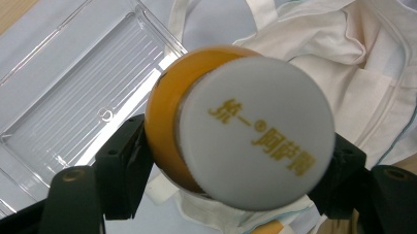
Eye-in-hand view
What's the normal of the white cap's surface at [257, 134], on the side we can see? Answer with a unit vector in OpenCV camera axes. x=0.08, y=-0.01, z=-1.00
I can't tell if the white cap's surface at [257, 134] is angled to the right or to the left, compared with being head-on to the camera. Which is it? to the right
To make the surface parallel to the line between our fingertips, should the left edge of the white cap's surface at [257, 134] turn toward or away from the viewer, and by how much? turn it away from the viewer by 2°
